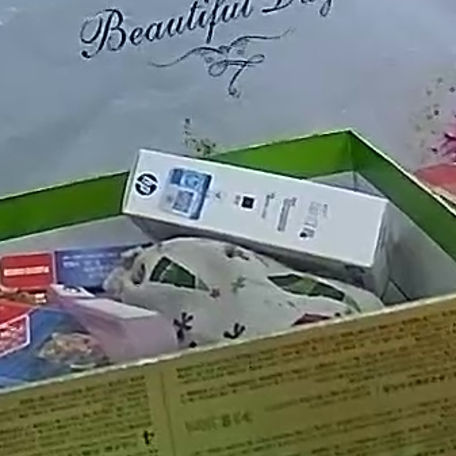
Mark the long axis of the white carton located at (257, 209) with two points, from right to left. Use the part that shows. (388, 241) and (125, 181)
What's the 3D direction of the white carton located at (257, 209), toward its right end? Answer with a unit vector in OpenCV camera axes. x=0.95, y=0.21, z=-0.24
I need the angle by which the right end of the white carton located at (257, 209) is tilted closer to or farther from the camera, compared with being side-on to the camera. 13° closer.
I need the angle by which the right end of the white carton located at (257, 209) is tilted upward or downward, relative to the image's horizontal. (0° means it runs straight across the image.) 13° down.
